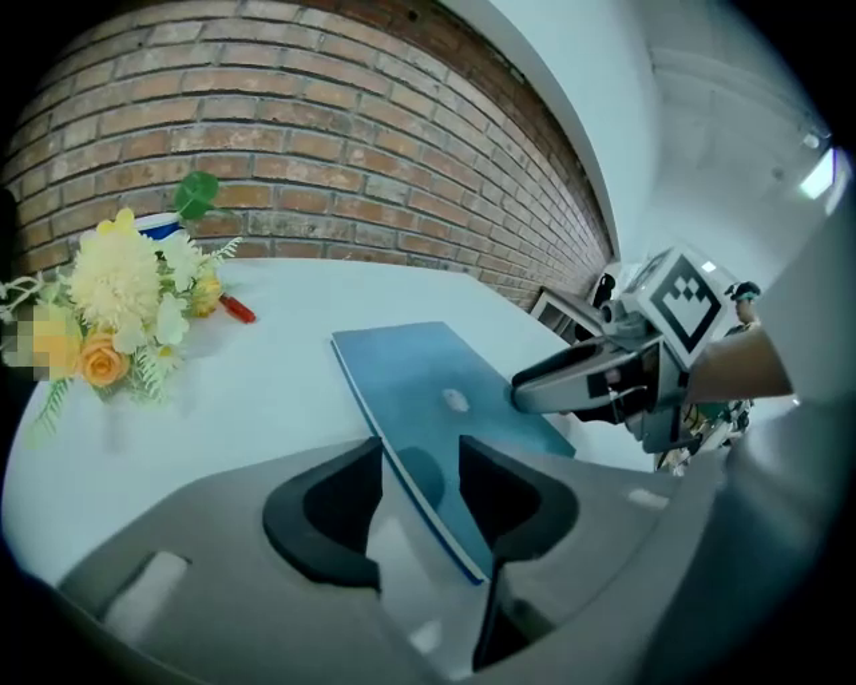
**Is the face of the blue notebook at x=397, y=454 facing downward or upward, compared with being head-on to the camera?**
Upward

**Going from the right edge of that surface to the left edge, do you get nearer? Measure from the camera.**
Yes

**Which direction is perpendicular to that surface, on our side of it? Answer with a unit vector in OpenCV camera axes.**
(0.29, -0.78, -0.56)

